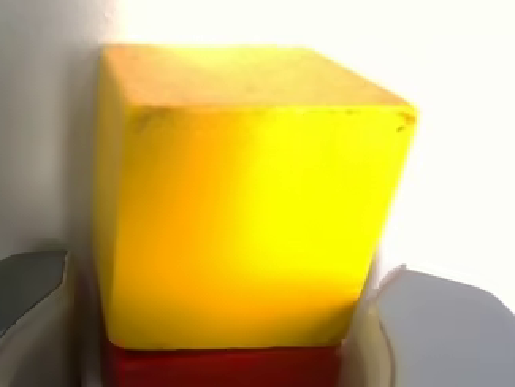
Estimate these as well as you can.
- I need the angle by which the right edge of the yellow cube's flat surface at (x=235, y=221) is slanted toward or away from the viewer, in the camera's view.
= 12 degrees away
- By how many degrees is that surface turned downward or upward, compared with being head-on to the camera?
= 25 degrees down
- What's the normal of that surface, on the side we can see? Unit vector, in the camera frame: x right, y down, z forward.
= (0.22, 0.38, -0.90)
